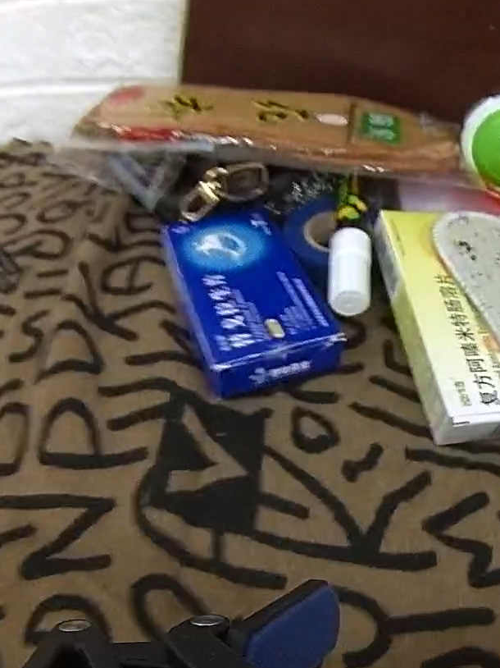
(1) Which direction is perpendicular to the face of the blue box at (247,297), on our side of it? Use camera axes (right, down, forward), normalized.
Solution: [-0.02, -0.75, -0.66]
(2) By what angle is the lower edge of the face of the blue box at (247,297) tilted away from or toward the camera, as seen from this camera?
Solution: 52° toward
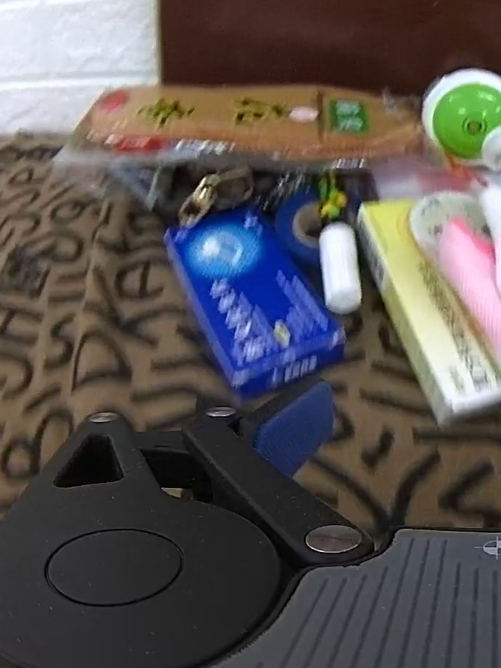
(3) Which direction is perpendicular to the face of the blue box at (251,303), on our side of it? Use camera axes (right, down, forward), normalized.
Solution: [-0.09, -0.63, -0.77]
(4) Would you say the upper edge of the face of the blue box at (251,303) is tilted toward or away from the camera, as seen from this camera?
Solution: away
